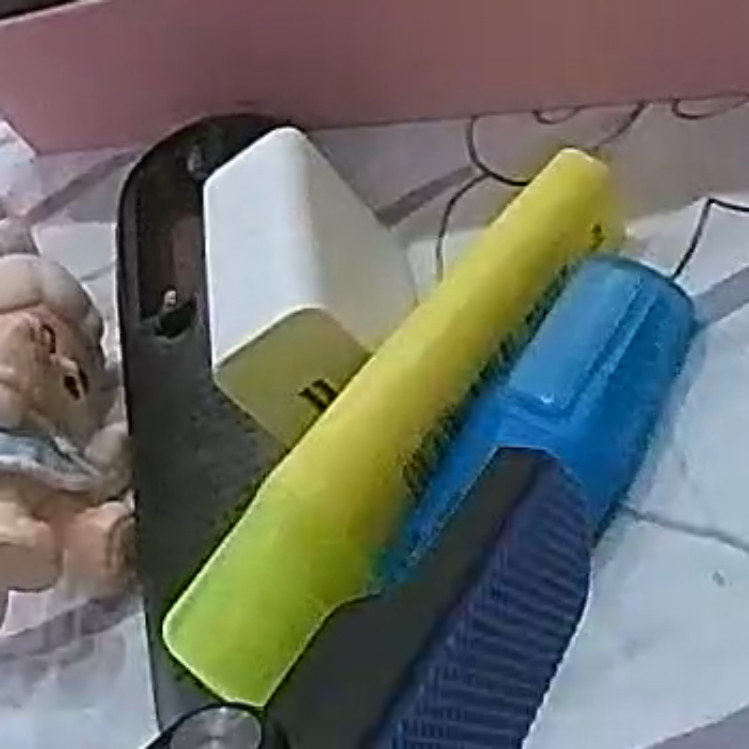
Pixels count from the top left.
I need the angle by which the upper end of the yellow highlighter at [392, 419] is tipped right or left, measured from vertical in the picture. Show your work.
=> Ends: upper [593, 156]; lower [206, 686]
Result: 36 degrees right
